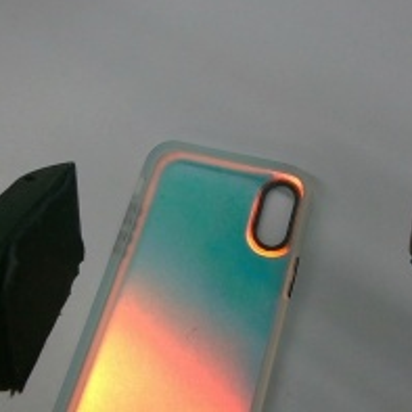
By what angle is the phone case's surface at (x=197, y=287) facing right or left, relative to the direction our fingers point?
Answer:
16 degrees left
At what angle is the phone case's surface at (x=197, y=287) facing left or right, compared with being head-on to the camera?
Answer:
13 degrees left
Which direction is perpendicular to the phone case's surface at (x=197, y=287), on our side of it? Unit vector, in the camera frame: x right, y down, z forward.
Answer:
x=-0.21, y=-0.29, z=-0.93
